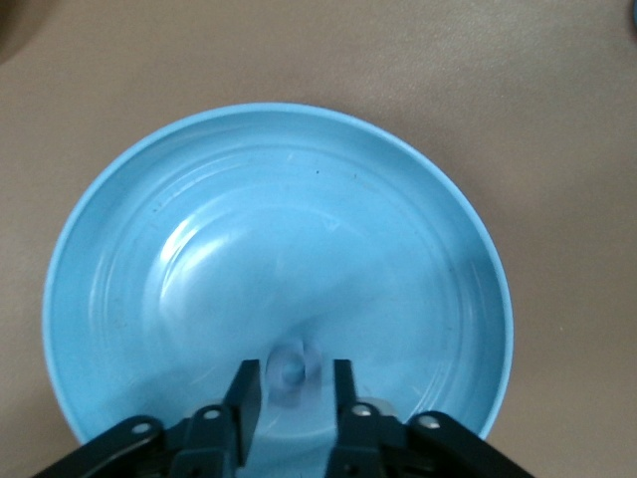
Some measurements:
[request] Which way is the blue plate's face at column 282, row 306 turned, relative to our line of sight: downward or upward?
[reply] downward
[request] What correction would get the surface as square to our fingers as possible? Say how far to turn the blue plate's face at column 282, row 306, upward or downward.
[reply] turn it 3 deg upward
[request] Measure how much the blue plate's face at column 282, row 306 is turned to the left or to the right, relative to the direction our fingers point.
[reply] 2 deg to the left
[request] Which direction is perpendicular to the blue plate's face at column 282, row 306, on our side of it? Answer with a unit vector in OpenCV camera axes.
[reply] [-0.04, 0.17, -0.99]
